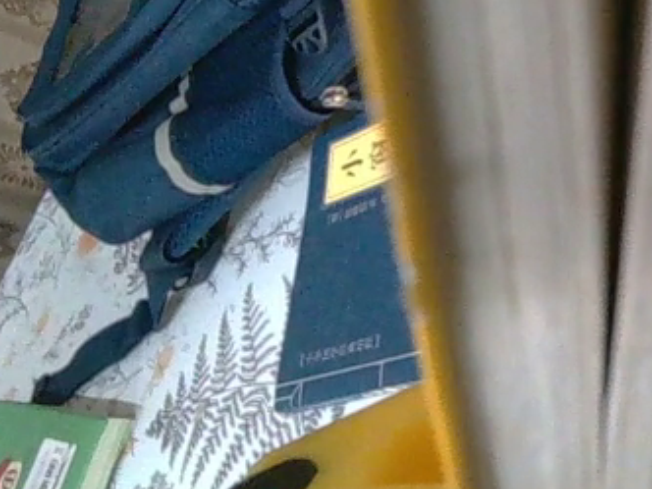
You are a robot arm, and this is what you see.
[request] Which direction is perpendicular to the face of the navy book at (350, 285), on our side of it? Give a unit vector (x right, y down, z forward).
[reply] (-0.80, -0.27, -0.53)
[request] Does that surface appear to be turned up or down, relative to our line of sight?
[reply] up
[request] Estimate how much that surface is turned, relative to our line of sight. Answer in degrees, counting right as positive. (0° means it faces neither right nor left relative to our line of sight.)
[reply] -54
